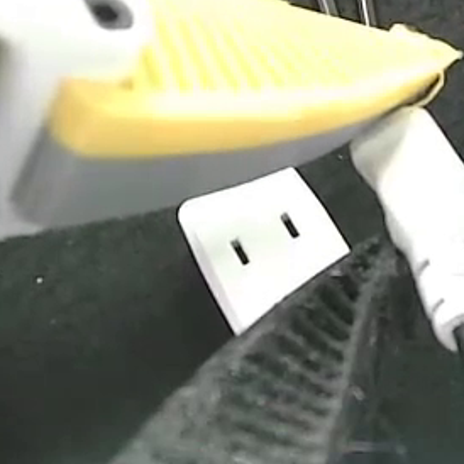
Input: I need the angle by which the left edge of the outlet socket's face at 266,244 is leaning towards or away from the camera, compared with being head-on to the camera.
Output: Away from the camera by 4 degrees.
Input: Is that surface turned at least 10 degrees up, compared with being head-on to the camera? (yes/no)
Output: Yes.
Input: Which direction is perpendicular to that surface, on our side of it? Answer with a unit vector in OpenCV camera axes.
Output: x=-0.10, y=-0.38, z=-0.92
